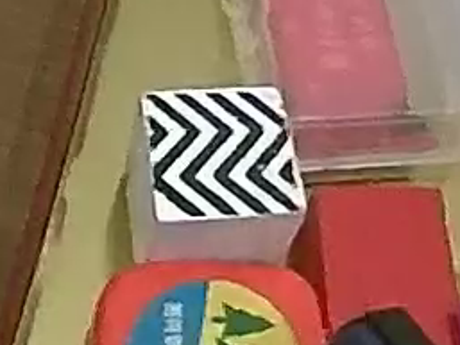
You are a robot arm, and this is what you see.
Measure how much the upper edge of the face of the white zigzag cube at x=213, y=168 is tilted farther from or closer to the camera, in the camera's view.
Farther by 30°.
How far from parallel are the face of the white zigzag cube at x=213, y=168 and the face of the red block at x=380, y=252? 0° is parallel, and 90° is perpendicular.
1°.
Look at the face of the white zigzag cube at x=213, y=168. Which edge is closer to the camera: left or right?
Left.
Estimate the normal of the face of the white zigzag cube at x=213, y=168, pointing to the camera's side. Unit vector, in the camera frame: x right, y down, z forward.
x=0.15, y=-0.49, z=-0.86
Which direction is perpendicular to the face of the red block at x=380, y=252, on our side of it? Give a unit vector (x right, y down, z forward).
x=0.17, y=-0.48, z=-0.86
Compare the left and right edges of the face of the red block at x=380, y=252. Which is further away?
Right.
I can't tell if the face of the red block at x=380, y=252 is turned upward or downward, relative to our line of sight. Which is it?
Up.
